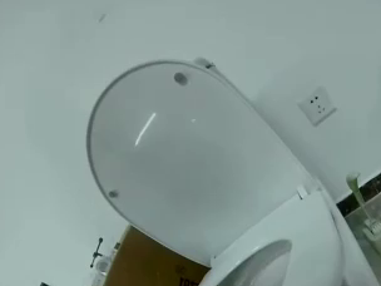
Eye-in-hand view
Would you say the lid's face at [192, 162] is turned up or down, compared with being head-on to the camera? Down
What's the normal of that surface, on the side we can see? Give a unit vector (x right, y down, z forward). [-0.27, 0.27, -0.92]
